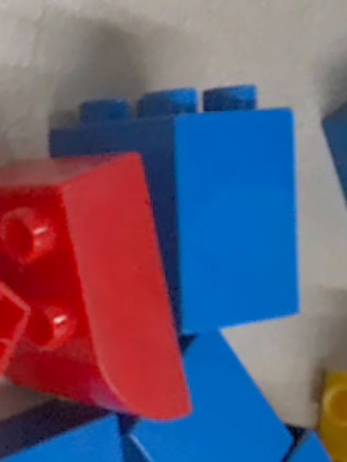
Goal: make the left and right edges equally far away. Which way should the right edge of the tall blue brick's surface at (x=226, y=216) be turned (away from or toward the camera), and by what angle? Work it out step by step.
Normal (right, down, forward): (0.74, 0.03, -0.68)
Result: Turn it toward the camera by 50°.
